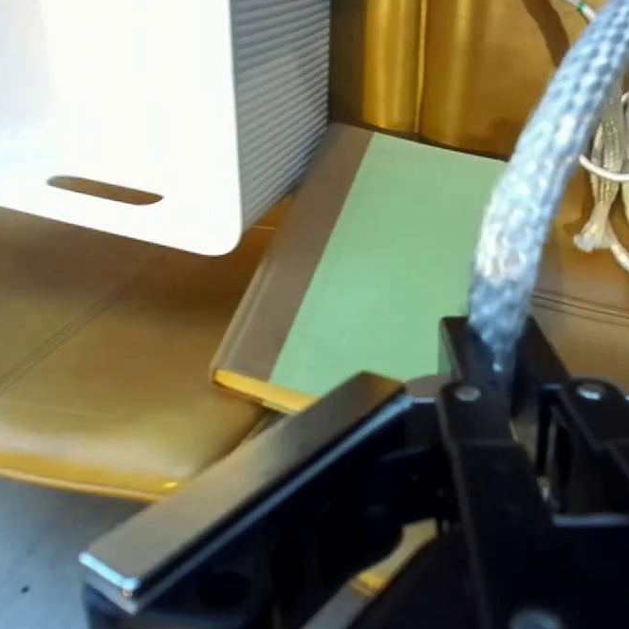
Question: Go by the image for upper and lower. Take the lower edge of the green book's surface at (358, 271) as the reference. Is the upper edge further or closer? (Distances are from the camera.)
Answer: further

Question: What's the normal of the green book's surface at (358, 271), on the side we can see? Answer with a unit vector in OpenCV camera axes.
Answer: x=-0.05, y=-0.55, z=-0.84

